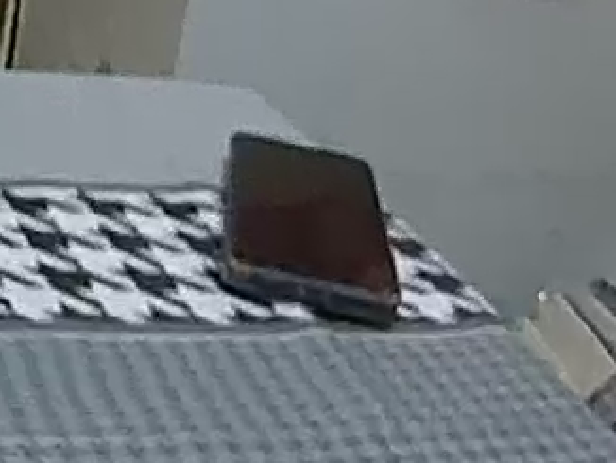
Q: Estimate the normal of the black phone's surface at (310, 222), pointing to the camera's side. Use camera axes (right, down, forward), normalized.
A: x=0.24, y=-0.89, z=-0.39
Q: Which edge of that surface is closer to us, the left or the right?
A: the left edge
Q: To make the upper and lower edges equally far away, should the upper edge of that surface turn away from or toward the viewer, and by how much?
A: turn it 67° toward the viewer
